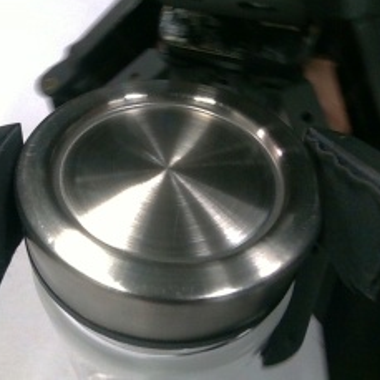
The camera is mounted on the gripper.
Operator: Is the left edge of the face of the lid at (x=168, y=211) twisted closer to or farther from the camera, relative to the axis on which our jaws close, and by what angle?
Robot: 0 deg
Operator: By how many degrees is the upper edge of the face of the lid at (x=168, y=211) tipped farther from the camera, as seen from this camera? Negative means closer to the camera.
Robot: 30
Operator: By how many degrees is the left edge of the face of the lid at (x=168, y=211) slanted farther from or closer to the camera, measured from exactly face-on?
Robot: closer by 4 deg
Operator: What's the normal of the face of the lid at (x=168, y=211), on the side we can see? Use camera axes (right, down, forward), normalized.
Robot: (0.11, -0.56, -0.82)
